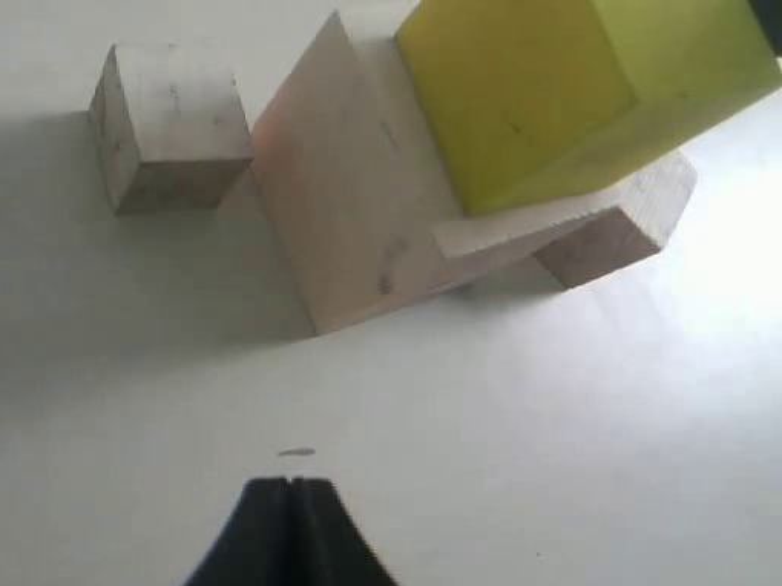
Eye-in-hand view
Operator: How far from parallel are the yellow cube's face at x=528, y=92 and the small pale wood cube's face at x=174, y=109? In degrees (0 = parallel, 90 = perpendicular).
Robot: 89°.
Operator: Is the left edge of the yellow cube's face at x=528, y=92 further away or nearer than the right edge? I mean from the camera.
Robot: Further away.
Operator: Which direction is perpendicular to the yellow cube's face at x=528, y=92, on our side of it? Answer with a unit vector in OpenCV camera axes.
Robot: x=-0.77, y=0.23, z=-0.60
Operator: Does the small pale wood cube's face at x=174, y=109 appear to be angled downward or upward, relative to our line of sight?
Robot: Upward.
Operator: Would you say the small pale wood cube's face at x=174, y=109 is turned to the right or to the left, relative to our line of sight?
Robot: To the right.
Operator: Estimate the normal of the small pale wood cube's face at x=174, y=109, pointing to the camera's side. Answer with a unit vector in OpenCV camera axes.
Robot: x=0.51, y=-0.31, z=-0.80
